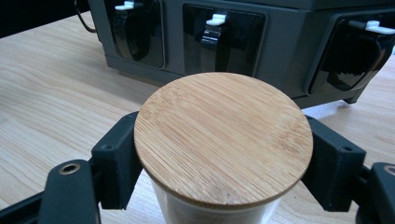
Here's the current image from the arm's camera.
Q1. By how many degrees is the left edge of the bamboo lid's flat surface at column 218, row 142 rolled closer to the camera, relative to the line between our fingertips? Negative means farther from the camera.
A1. -2

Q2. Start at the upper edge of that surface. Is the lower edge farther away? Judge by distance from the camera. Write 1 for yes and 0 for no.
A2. 0

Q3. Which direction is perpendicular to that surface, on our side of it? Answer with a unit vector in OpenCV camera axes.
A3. [-0.02, -0.72, -0.69]

